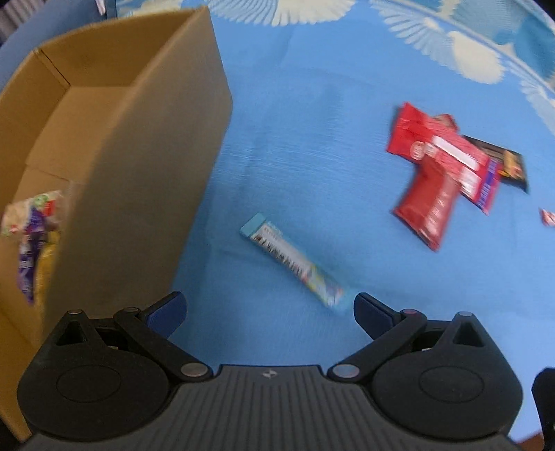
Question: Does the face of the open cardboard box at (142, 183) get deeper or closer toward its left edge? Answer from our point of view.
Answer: Closer

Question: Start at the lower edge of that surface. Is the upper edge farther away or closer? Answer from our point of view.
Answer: Closer

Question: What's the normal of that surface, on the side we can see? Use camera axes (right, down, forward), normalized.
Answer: [0.96, 0.24, -0.12]

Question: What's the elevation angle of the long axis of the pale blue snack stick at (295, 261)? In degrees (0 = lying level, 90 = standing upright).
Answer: 3°

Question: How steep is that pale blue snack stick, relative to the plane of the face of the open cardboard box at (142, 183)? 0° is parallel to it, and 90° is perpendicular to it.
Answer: 63°

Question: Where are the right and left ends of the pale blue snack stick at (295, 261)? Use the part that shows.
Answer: (342, 303) and (248, 219)

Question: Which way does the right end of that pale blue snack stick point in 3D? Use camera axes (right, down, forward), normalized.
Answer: [0.73, 0.64, -0.25]

